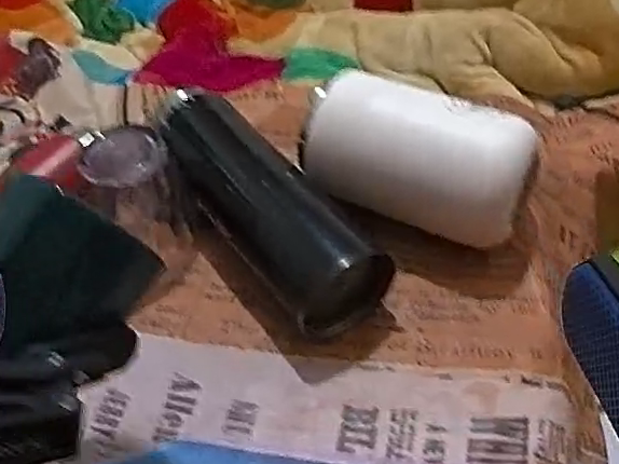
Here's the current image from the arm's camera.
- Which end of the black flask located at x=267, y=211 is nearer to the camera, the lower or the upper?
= Lower.
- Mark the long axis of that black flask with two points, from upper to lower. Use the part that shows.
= x=173, y=100 and x=364, y=319
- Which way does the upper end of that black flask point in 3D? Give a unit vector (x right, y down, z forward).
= (-0.56, -0.61, 0.56)
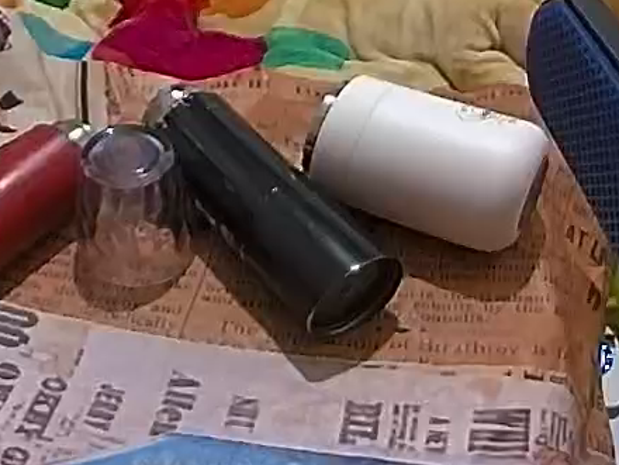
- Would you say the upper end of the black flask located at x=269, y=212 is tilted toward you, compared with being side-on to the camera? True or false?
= False.
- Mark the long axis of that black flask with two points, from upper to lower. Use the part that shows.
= x=172, y=97 and x=370, y=322
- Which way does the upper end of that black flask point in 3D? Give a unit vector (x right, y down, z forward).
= (-0.56, -0.64, 0.52)
